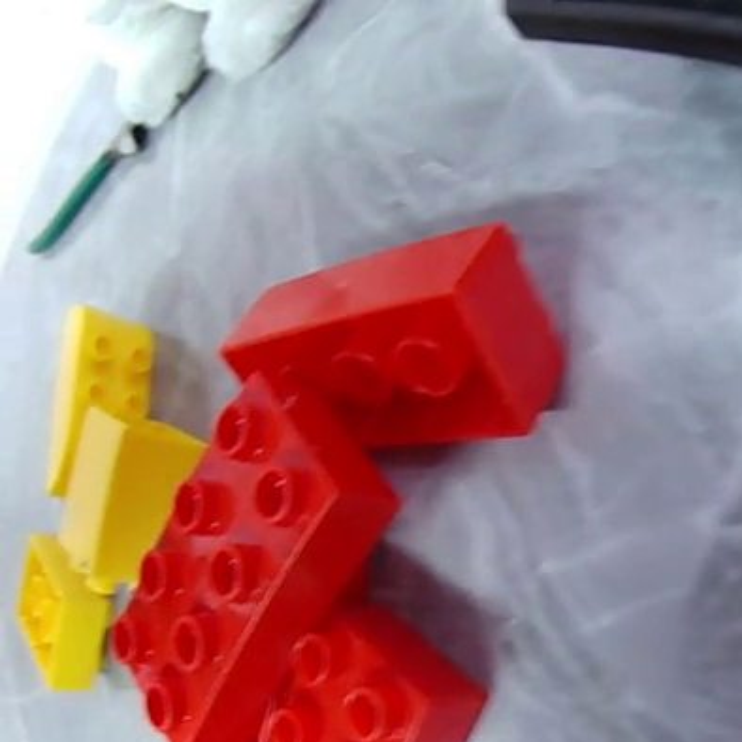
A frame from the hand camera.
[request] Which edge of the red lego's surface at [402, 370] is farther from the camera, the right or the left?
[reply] left
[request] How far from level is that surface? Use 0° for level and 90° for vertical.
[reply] 59°
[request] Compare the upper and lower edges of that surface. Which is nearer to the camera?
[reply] upper
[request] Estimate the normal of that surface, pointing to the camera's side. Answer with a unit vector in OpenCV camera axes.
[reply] (-0.47, 0.66, -0.58)
